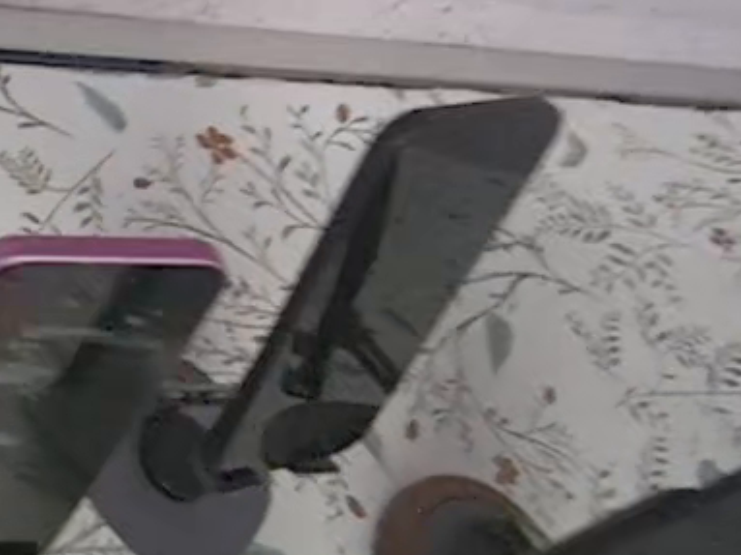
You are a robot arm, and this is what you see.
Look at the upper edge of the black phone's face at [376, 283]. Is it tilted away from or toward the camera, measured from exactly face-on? Toward.
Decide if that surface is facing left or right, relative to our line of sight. Right.
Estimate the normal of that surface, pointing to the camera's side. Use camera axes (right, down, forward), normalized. x=0.56, y=0.68, z=-0.48
